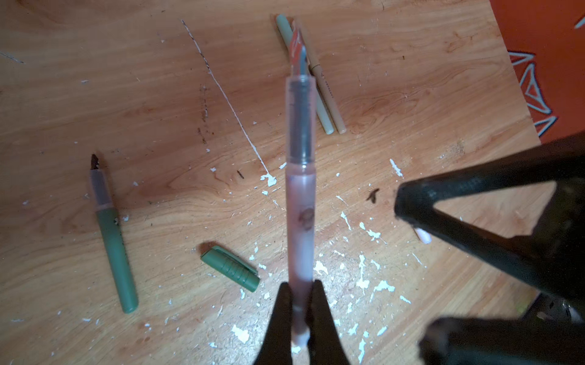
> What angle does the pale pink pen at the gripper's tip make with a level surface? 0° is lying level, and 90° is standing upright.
20 degrees
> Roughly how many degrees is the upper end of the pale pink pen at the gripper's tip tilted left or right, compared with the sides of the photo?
0 degrees
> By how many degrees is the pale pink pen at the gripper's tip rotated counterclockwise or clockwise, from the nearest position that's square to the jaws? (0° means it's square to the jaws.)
0 degrees
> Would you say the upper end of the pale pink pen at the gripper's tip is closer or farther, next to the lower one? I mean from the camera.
Closer
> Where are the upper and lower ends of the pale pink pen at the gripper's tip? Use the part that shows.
(x=299, y=28) and (x=301, y=346)
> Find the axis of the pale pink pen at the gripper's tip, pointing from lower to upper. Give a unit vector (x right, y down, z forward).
x=-0.01, y=-0.96, z=-0.28
